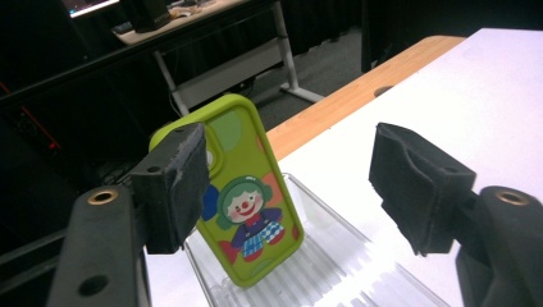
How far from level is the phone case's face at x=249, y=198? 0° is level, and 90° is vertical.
80 degrees
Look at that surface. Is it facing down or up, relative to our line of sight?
down
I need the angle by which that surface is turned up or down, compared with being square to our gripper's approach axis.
down by 2 degrees
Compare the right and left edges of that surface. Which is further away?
the right edge
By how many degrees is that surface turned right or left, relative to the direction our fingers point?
right by 29 degrees
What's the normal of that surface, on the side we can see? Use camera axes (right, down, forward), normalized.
[0.49, 0.28, -0.82]
